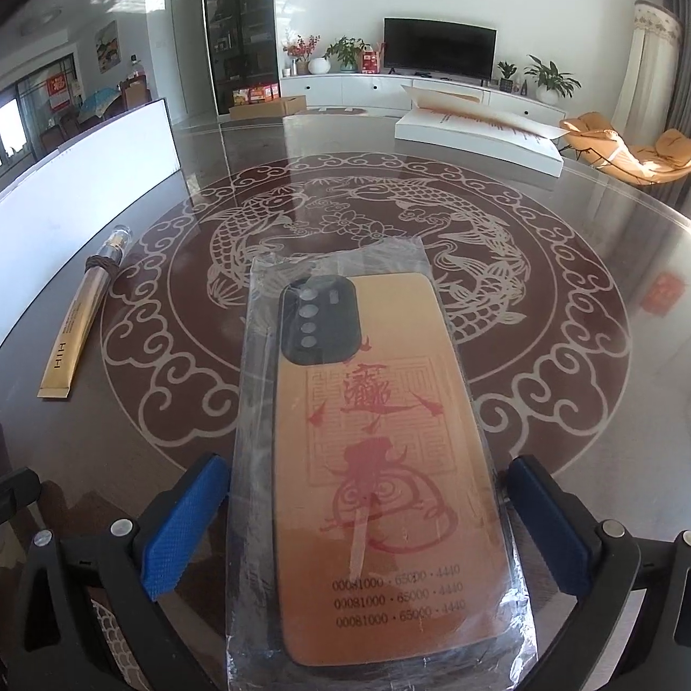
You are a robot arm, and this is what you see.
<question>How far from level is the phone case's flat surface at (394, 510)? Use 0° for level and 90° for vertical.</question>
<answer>1°</answer>
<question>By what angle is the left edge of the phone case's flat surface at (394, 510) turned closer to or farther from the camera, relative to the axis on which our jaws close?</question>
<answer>0°</answer>
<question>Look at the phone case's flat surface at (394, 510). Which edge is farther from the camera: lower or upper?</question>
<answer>Upper</answer>
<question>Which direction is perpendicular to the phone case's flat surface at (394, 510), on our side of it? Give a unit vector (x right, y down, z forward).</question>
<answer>x=-0.04, y=-0.64, z=-0.77</answer>
